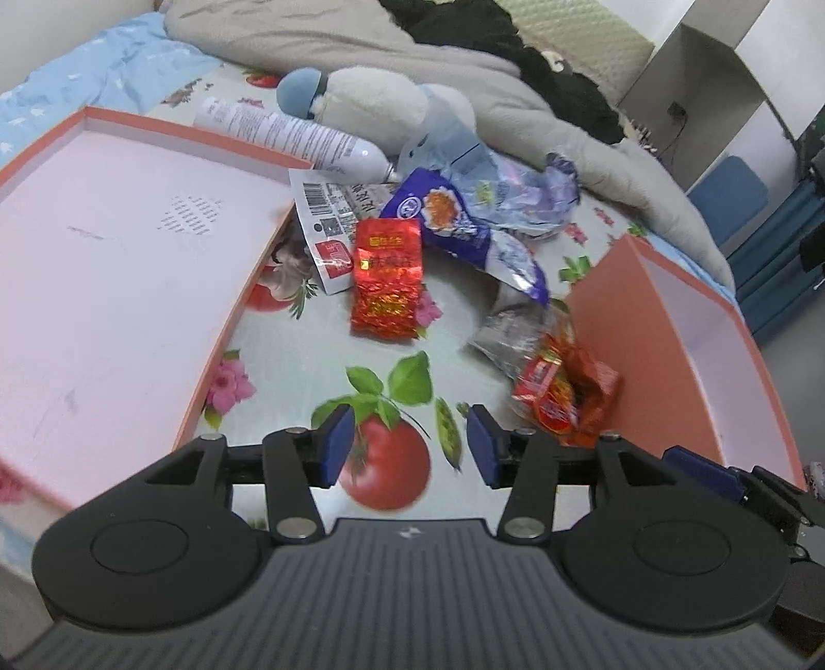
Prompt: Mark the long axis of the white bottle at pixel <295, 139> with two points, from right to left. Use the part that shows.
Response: <392, 174> and <198, 110>

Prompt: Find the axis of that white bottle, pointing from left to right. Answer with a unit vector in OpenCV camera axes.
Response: (0.91, 0.33, 0.24)

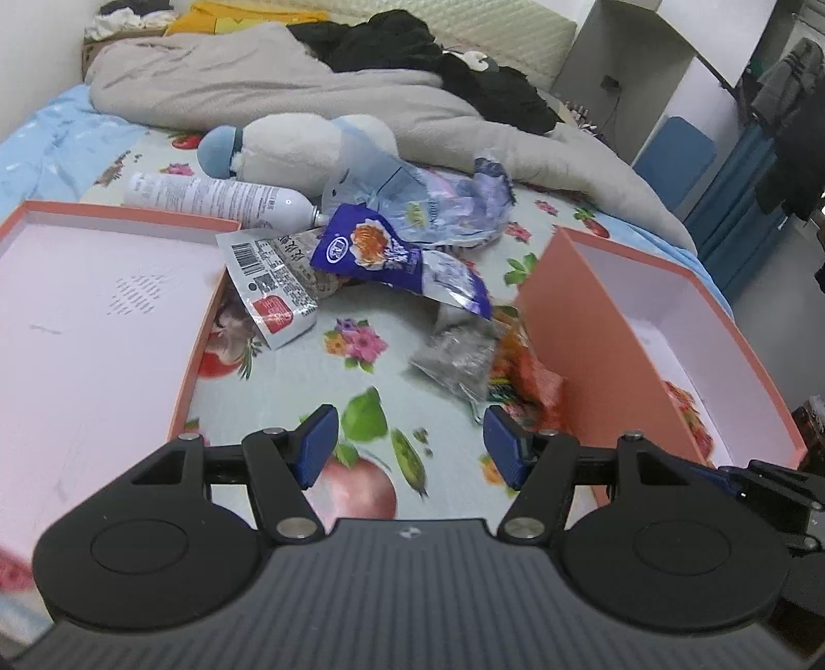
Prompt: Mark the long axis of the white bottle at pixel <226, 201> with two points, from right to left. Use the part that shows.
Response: <327, 221> and <126, 185>

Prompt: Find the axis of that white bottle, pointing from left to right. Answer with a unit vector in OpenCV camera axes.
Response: (0.94, 0.18, 0.29)

